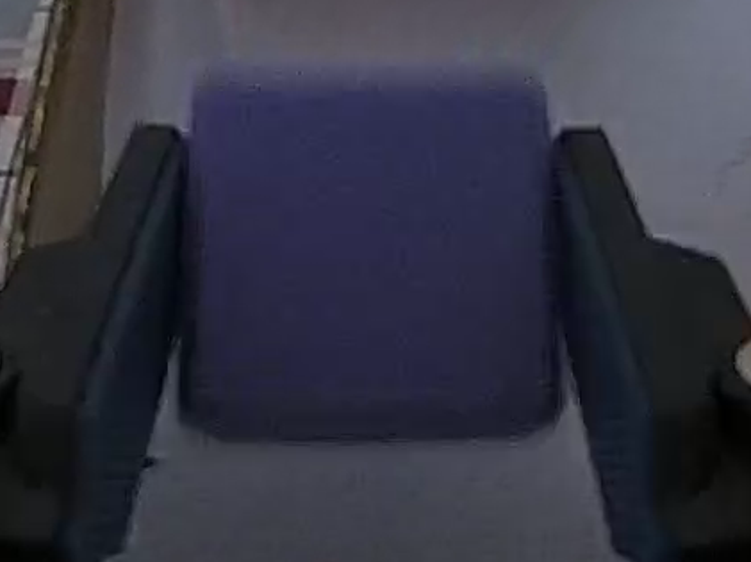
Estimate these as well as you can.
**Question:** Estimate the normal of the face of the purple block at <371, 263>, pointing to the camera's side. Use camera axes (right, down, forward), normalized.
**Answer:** x=0.02, y=-0.15, z=-0.99

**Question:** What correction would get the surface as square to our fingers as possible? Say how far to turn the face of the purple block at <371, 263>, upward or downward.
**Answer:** turn it 45° down

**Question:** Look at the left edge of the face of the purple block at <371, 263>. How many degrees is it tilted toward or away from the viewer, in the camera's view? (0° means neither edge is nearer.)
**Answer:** 1° toward

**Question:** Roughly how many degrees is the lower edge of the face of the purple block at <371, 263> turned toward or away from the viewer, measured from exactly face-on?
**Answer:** 10° toward

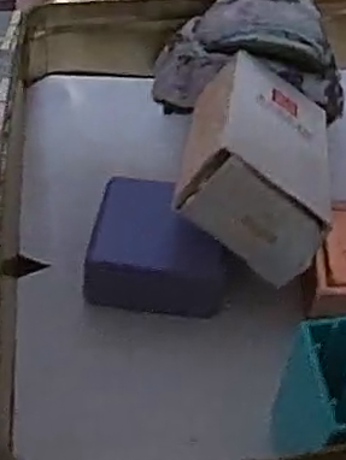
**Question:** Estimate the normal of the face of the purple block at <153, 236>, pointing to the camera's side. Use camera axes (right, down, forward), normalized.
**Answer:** x=0.11, y=-0.69, z=-0.71

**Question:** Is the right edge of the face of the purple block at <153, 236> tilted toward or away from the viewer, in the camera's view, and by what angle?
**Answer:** 8° away

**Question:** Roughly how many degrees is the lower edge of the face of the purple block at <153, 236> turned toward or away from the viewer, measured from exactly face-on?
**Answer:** 44° toward

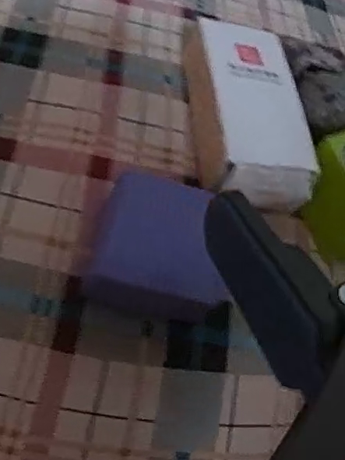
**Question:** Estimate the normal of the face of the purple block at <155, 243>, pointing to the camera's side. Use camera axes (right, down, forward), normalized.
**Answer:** x=0.32, y=-0.44, z=-0.84

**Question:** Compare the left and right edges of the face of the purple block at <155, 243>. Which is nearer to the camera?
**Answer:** left

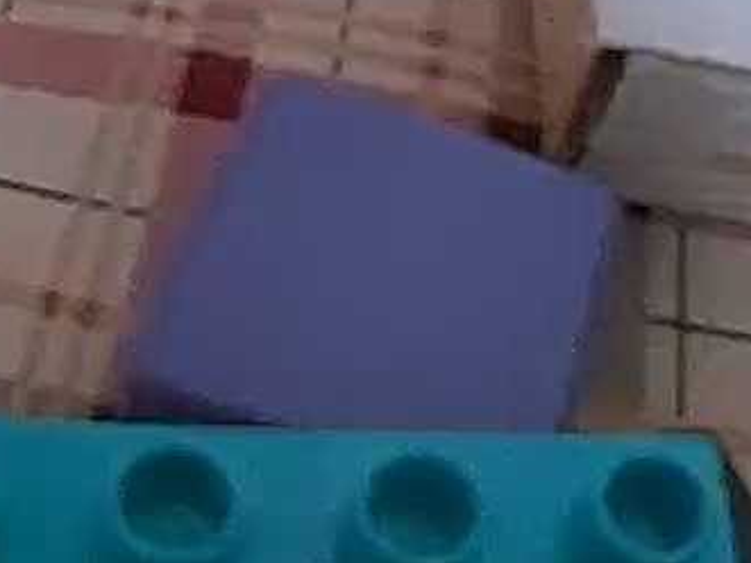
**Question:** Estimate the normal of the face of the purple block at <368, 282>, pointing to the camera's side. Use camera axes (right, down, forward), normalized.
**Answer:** x=0.17, y=-0.54, z=-0.83

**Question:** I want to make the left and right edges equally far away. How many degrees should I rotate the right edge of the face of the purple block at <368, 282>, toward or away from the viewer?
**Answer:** turn it 11° toward the viewer

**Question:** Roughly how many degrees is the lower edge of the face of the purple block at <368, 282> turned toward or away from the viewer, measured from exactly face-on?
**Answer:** 33° toward

